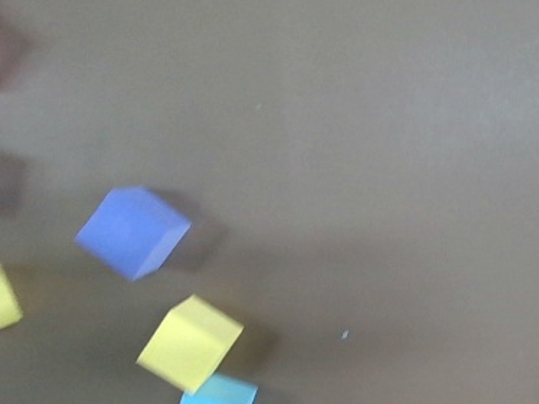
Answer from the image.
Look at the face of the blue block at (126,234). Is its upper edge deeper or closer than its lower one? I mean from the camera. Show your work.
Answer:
Normal (right, down, forward): x=-0.26, y=0.08, z=-0.96
Result: closer
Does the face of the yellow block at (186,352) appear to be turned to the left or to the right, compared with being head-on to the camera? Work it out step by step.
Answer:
Normal (right, down, forward): x=-0.24, y=0.09, z=-0.97
Result: left
